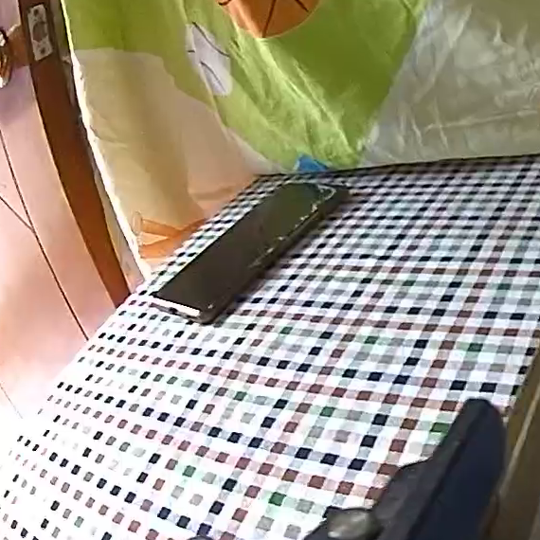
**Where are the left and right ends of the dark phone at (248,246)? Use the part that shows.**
(165,323) and (337,175)

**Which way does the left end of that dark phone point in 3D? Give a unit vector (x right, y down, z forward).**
[-0.68, 0.57, -0.46]

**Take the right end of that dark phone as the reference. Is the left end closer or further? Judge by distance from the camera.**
closer

